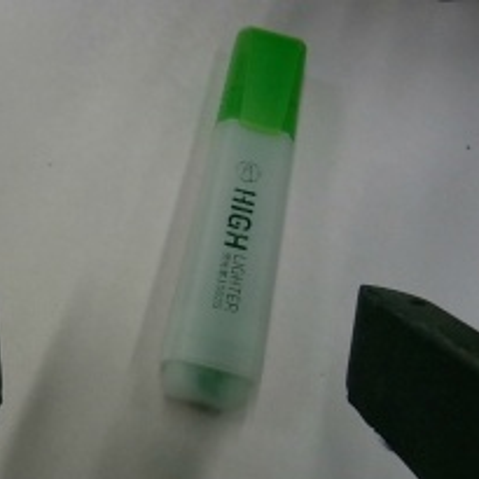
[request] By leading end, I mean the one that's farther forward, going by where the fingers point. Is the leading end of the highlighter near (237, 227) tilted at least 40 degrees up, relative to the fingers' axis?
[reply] yes
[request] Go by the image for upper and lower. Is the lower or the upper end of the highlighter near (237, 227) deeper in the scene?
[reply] upper
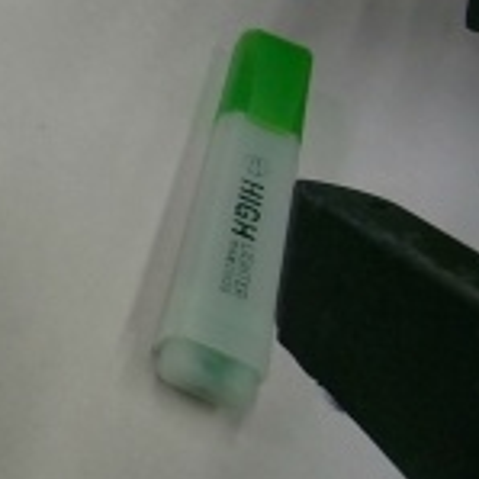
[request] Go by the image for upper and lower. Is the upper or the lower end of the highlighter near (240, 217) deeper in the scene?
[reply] upper
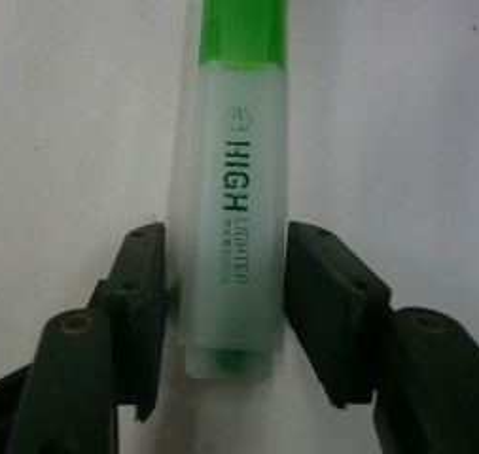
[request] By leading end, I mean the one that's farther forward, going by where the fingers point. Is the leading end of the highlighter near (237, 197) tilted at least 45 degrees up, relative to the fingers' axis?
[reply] yes
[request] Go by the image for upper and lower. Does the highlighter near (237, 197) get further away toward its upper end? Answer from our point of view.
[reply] yes
